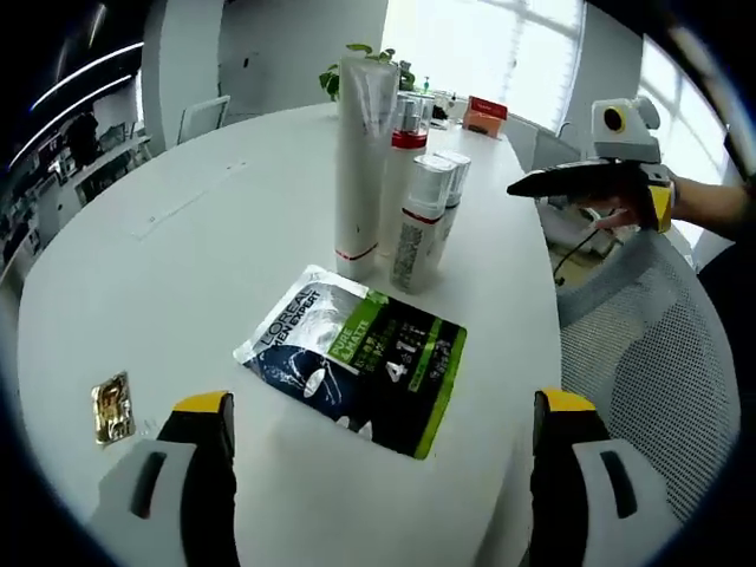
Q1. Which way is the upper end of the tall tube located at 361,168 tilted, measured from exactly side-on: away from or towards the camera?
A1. Towards.

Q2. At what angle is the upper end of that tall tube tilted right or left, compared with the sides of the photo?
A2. 6 degrees right.

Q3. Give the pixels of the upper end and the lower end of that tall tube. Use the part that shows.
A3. 375,60 and 352,279

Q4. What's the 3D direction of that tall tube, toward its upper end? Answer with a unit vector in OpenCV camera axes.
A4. [0.12, -0.69, -0.71]

